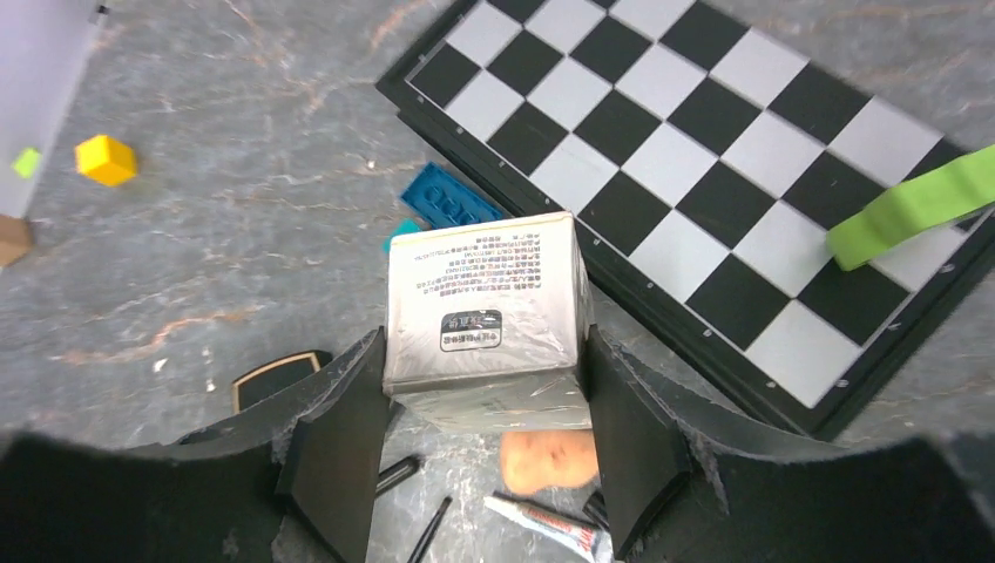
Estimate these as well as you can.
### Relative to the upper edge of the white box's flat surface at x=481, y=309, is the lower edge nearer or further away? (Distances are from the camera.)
nearer

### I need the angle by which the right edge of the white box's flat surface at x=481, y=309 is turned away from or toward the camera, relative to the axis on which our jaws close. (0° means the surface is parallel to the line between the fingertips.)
11 degrees toward the camera

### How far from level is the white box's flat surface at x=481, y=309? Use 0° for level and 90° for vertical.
10 degrees

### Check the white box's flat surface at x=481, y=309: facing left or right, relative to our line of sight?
left

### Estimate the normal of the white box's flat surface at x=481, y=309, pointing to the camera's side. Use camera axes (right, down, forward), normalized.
x=-0.18, y=-0.39, z=-0.90

